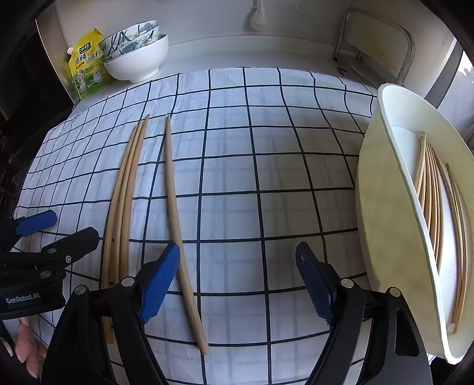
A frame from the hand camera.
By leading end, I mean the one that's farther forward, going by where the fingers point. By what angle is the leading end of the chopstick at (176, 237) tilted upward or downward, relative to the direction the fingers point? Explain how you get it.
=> Ends: upper (167, 115); lower (206, 354)
Axis, lower to upper (right, down, forward): [-0.26, -0.85, 0.46]
Fingers: [0.00, -0.21, 0.98]
Result: Up by 49 deg.
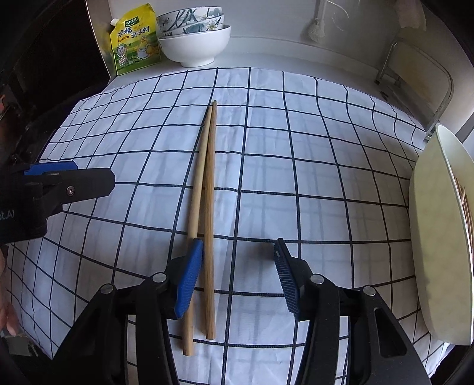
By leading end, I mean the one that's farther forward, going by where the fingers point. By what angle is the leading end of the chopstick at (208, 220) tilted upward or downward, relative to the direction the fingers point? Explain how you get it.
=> Ends: upper (214, 100); lower (211, 339)
Axis, lower to upper (right, down, forward): [-0.05, -0.87, 0.49]
Fingers: [0.00, -0.21, 0.98]
Result: Up by 49 deg.
